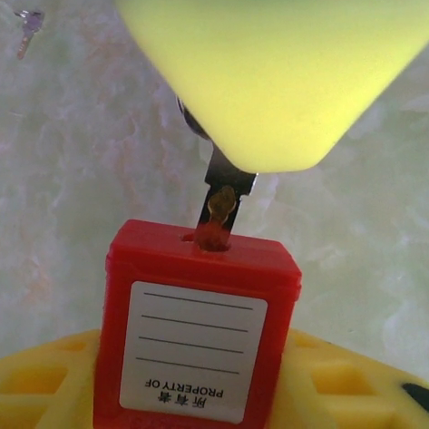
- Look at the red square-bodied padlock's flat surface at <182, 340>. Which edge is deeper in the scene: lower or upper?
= Lower.
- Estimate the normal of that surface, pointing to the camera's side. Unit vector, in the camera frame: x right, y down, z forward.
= x=0.05, y=0.23, z=-0.97
